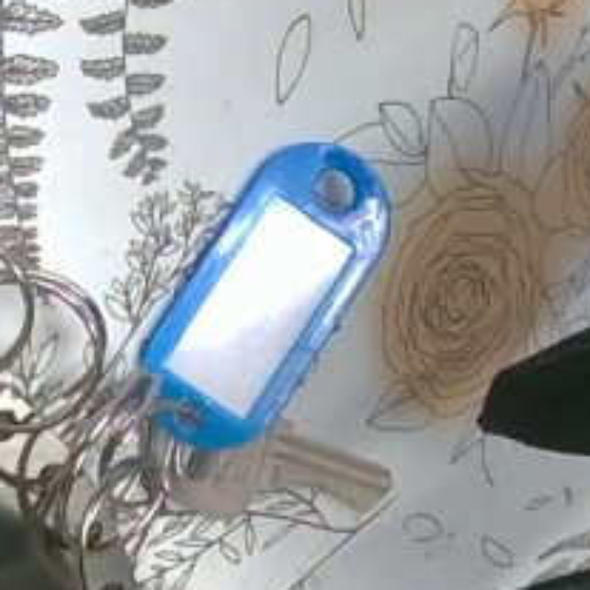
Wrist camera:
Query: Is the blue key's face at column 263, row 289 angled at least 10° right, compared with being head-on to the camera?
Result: Yes.
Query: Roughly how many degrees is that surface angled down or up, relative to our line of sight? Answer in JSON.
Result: {"direction": "down", "degrees": 3}
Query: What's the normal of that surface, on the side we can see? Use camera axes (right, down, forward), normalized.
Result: (0.51, 0.04, -0.86)
